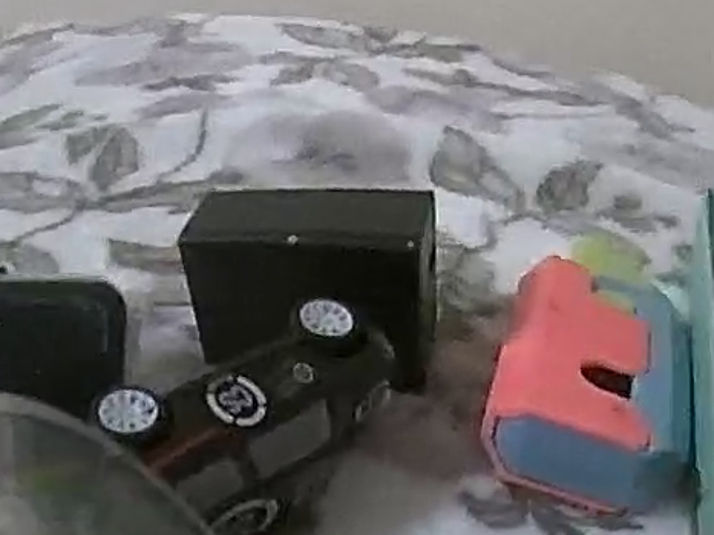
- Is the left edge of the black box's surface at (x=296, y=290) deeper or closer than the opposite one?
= deeper
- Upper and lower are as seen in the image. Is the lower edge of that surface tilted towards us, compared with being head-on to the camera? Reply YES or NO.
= NO
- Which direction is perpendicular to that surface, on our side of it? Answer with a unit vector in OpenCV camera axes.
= [-0.23, 0.45, -0.86]
